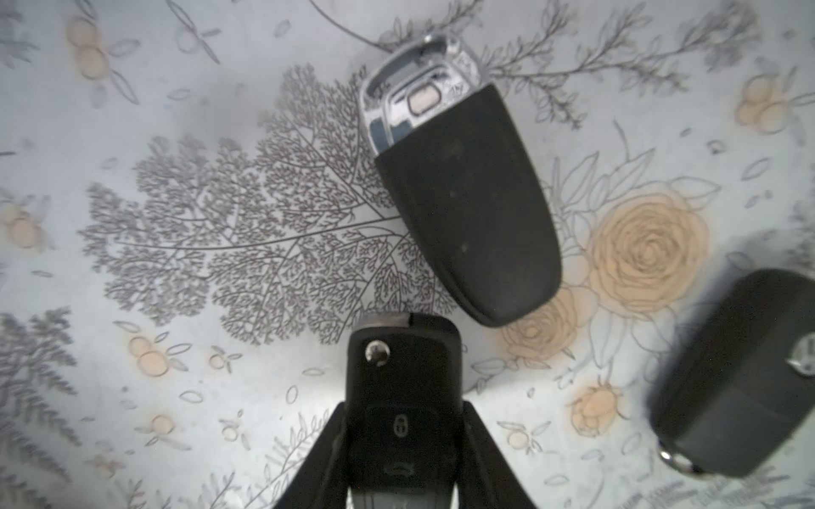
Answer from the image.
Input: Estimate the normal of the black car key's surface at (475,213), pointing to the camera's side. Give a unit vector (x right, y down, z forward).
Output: x=0.00, y=0.21, z=-0.98
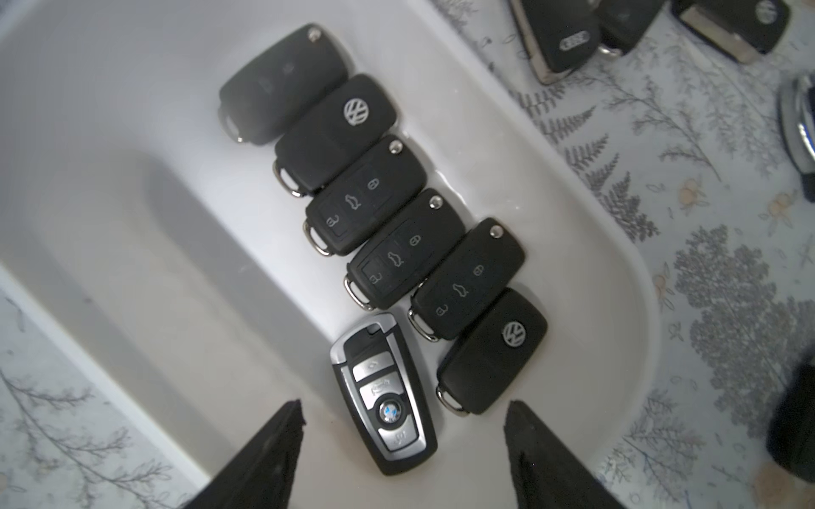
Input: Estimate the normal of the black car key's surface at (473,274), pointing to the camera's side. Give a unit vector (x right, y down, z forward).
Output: x=0.08, y=-0.02, z=-1.00
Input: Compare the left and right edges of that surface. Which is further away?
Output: Right
